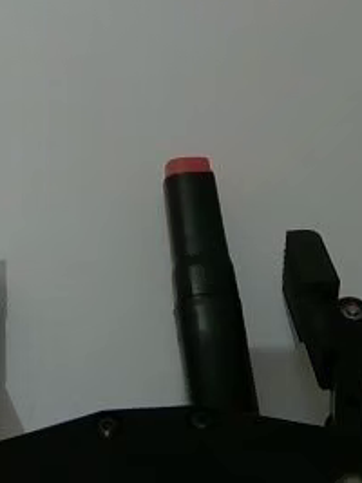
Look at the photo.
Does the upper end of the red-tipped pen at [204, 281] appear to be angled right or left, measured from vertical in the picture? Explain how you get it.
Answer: Ends: upper [186, 157]; lower [224, 417]
Result: left
